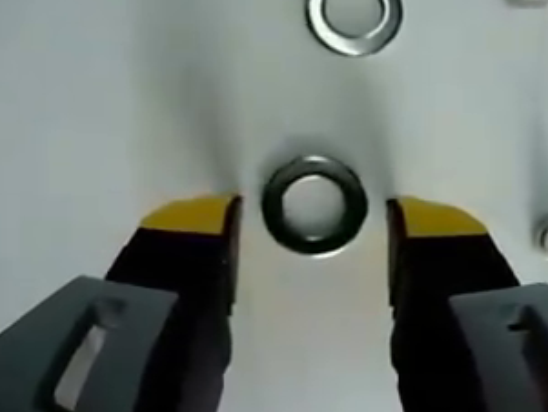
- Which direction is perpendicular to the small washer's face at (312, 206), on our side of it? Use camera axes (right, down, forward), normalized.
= (-0.08, 0.16, -0.98)
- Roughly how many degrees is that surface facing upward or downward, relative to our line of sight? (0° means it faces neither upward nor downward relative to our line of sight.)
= Down by 9 degrees.
